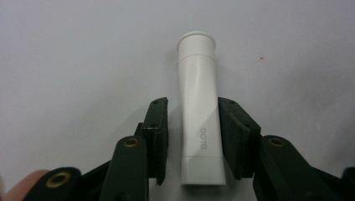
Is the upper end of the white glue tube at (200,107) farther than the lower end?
yes
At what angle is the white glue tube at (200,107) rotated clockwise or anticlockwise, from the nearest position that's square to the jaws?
3° anticlockwise
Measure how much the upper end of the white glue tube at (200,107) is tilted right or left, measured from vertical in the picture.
5° left
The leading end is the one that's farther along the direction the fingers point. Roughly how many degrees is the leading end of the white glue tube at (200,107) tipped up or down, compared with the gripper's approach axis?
49° up
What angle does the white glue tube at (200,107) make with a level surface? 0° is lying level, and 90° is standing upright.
4°
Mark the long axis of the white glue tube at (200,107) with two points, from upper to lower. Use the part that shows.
(193,32) and (207,184)
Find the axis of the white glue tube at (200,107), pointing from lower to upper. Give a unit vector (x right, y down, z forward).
x=-0.03, y=-0.91, z=0.40
